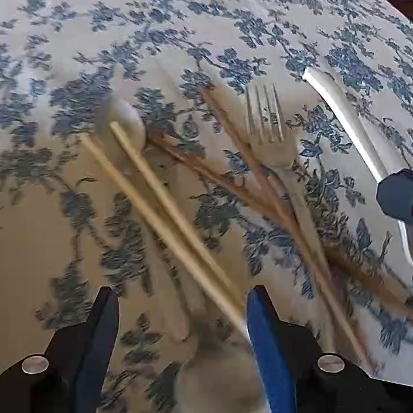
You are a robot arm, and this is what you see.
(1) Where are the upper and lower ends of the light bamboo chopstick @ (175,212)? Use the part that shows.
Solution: (111,121) and (239,302)
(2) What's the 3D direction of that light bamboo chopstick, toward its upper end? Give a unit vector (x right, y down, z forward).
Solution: x=-0.57, y=-0.76, z=0.31
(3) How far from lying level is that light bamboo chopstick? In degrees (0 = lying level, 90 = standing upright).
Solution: 3 degrees
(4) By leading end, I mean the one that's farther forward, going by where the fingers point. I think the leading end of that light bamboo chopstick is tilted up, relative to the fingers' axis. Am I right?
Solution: yes
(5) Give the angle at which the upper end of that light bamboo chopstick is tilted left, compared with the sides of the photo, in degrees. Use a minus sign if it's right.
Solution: 35
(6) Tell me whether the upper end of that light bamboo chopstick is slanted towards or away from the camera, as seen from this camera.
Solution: away
